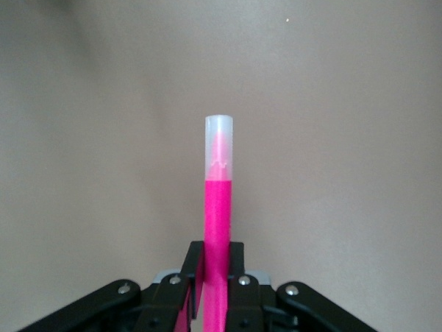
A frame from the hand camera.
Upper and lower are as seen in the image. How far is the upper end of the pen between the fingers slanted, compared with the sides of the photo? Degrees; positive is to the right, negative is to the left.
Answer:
1
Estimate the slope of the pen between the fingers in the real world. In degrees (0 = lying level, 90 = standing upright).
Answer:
16°
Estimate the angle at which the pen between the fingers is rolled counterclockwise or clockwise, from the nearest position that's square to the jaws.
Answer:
CW by 2°
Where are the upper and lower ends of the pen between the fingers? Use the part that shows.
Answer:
column 220, row 115 and column 215, row 331
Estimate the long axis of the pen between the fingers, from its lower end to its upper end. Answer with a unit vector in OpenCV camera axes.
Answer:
(0.02, -1.00, 0.07)
